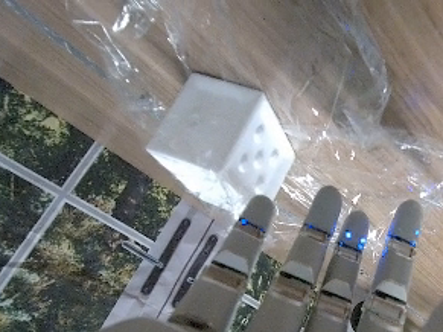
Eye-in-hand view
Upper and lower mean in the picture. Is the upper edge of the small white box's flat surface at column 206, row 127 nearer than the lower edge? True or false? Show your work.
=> Normal (right, down, forward): (-0.44, -0.55, -0.71)
Result: false
